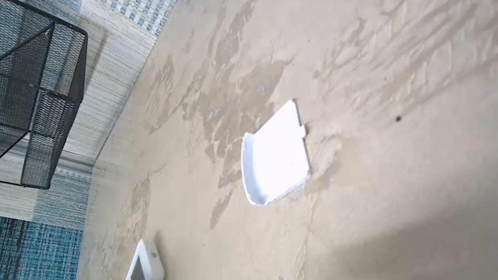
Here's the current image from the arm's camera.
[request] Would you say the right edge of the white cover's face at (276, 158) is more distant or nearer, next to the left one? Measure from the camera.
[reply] nearer
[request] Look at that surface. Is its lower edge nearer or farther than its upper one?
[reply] nearer
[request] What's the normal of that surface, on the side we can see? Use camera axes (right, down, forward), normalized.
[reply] (-0.76, -0.34, -0.56)
